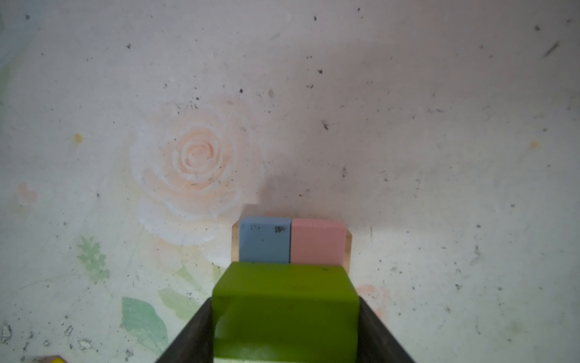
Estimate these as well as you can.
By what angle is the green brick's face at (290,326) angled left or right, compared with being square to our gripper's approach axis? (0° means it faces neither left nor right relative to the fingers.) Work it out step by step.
Normal (right, down, forward): x=-0.01, y=-0.03, z=-1.00
Fingers: x=-0.04, y=-0.41, z=0.91
Result: left by 3 degrees
